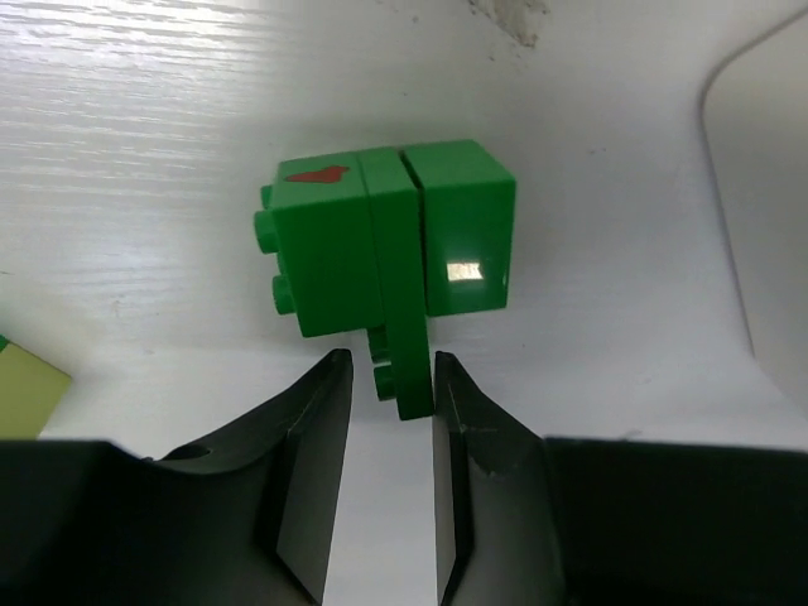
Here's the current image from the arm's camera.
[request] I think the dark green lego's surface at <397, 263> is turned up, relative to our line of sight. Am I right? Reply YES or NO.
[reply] NO
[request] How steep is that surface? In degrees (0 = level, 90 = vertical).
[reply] 2°
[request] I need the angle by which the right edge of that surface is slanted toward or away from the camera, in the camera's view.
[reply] 9° away
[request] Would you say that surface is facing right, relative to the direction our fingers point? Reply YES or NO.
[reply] YES
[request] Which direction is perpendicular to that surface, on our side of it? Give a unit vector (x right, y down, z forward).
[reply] [0.14, 0.55, -0.82]
